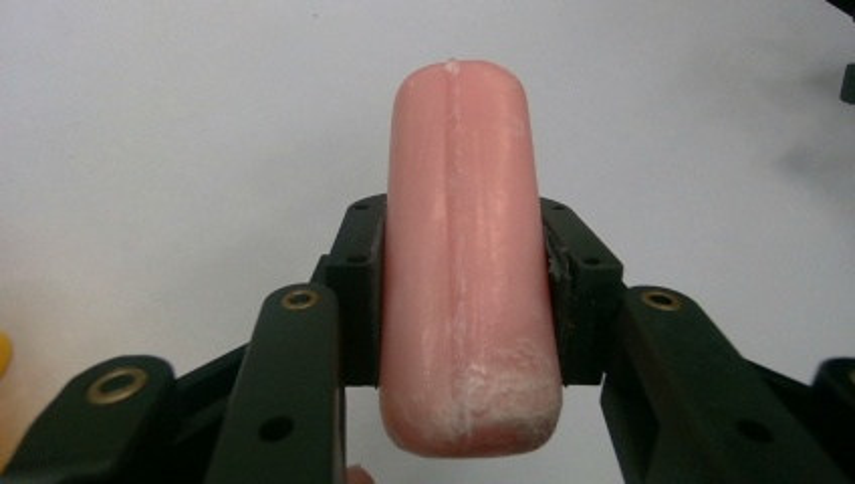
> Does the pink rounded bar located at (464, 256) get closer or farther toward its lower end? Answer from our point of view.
Closer
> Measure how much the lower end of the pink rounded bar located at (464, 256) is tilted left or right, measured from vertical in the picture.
Right by 2 degrees
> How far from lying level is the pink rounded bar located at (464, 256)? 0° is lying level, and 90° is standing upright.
4 degrees
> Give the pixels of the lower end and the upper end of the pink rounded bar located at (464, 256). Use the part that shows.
(472, 457) and (456, 61)
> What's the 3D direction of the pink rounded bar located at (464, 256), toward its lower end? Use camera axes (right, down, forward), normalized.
[0.01, 0.93, -0.37]
